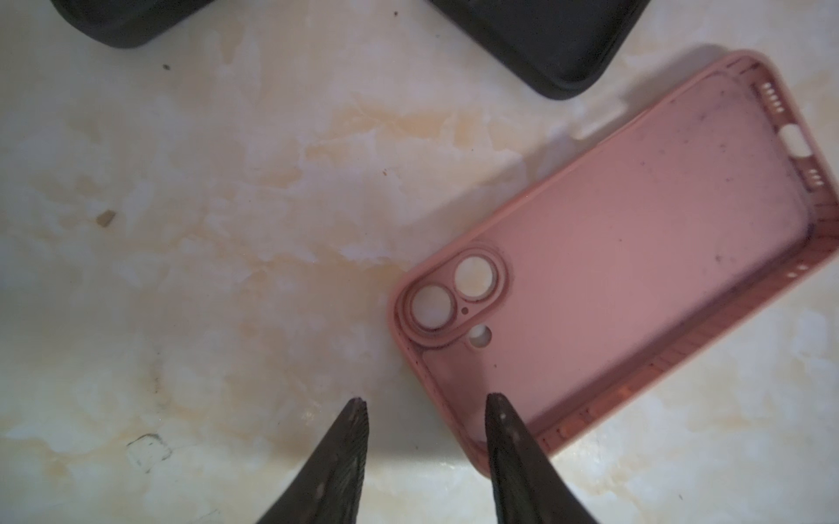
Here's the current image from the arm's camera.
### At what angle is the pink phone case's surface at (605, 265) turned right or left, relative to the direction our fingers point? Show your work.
Normal (right, down, forward): x=0.01, y=0.07, z=-1.00
Fingers: x=0.00, y=-0.48, z=0.88
Result: right by 1°

